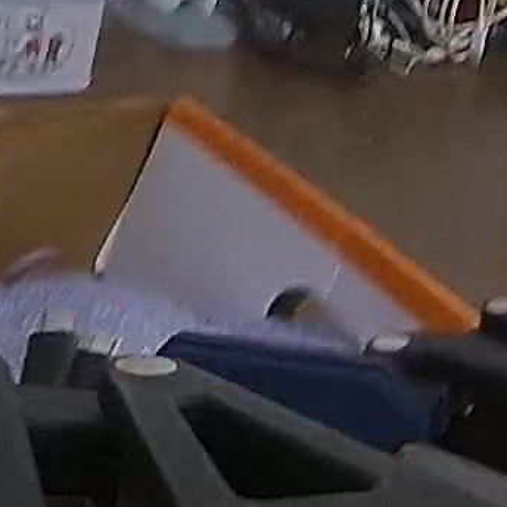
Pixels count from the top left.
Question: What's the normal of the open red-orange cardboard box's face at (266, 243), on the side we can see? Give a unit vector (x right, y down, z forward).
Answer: x=-0.65, y=-0.04, z=-0.76

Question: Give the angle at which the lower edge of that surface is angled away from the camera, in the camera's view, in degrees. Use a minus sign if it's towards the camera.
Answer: -3

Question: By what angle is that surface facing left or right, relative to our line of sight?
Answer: Left by 40°

